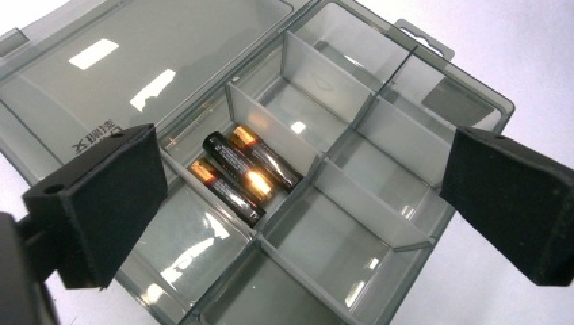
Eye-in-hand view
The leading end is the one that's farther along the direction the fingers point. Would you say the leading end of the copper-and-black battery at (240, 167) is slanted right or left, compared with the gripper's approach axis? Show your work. Ends: left (207, 137); right (271, 196)
Axis, right to left (right, down, forward): [-0.74, -0.66, 0.15]
Fingers: [0.00, -0.30, 0.95]
Result: Left.
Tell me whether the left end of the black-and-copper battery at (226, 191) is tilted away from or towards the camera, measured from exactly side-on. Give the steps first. Ends: left (194, 161); right (259, 219)
Axis, right to left (right, down, forward): [-0.76, -0.64, 0.14]
Result: Away.
